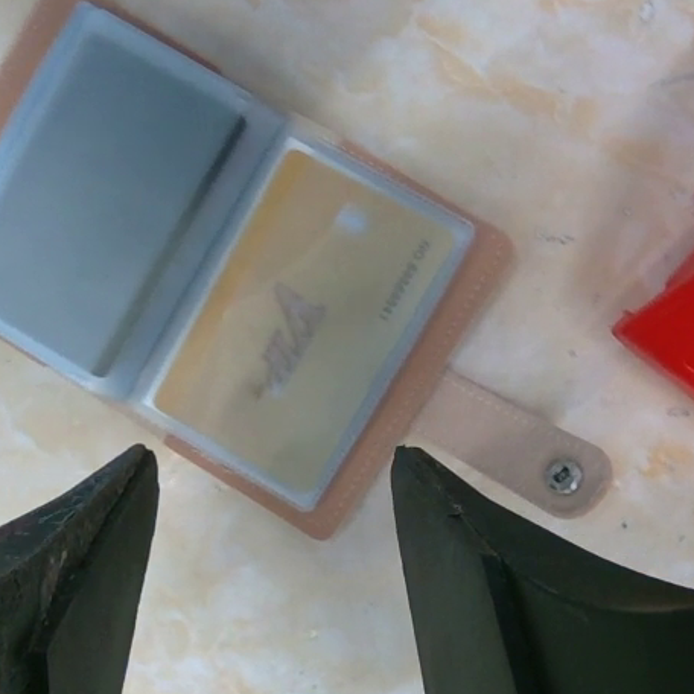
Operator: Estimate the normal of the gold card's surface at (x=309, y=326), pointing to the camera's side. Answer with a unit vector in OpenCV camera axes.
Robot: x=-0.03, y=0.03, z=-1.00
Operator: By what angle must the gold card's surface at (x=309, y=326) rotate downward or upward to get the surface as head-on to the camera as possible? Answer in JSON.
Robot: {"turn": "none", "degrees": 0}
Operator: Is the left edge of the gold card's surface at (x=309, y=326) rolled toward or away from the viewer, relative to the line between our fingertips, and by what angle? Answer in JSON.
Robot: {"direction": "away", "degrees": 7}
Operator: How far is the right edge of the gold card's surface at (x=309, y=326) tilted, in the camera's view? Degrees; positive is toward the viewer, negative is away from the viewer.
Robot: 5
